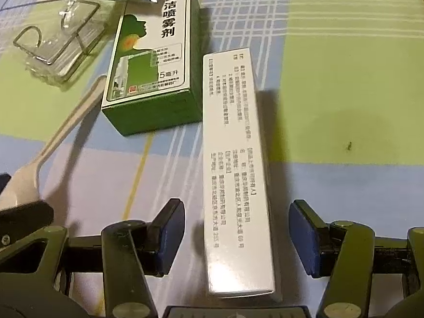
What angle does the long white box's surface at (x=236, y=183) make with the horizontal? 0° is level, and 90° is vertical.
2 deg

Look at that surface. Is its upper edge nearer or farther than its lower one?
farther

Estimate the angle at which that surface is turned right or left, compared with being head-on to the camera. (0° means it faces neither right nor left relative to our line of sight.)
left by 12 deg

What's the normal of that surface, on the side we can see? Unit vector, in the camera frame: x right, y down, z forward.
[-0.25, -0.46, -0.85]

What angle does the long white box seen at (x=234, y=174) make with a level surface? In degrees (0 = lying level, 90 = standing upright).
2 deg

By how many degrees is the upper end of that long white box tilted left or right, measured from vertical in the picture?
left by 5 deg

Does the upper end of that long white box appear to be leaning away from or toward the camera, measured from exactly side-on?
away

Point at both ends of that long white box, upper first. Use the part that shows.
(x=223, y=50) and (x=245, y=298)

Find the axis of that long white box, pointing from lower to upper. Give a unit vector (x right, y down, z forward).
[-0.05, -0.87, 0.49]

